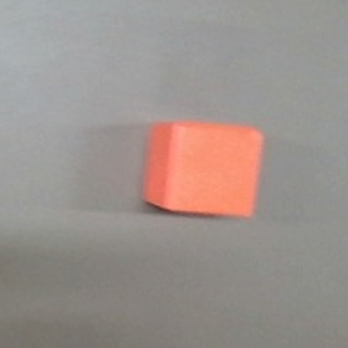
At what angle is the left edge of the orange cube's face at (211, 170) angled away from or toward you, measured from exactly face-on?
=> 22 deg toward.
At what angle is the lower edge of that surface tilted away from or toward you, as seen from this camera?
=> 7 deg away.
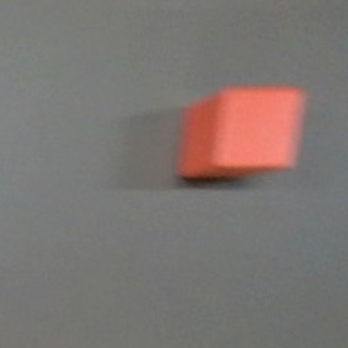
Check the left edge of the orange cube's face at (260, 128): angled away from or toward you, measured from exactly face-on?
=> Toward.
